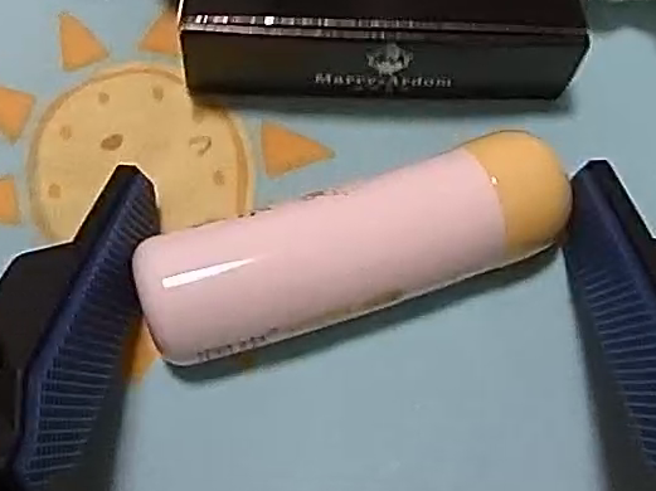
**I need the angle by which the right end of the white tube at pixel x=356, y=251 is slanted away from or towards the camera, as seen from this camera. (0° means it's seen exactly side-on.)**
away from the camera by 14°

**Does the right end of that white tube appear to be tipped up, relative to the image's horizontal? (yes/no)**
yes

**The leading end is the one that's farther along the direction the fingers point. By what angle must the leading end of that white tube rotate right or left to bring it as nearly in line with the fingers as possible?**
turn it left by 68°

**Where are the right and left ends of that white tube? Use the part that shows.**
x=566, y=168 and x=142, y=320

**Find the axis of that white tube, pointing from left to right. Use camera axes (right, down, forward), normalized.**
[0.92, -0.33, 0.19]

